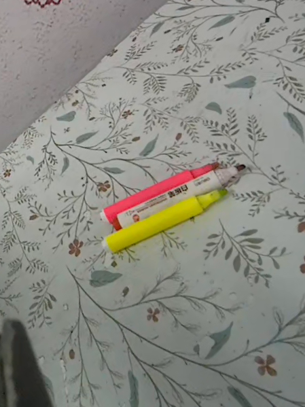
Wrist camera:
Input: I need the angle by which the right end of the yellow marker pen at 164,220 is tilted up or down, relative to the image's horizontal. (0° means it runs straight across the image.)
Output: Up by 25 degrees.
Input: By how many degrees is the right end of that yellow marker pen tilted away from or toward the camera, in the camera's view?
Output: Toward the camera by 4 degrees.
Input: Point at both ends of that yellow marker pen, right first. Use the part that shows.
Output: 226,191 and 107,246
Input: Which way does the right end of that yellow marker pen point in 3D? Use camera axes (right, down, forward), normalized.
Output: x=0.89, y=-0.45, z=-0.07
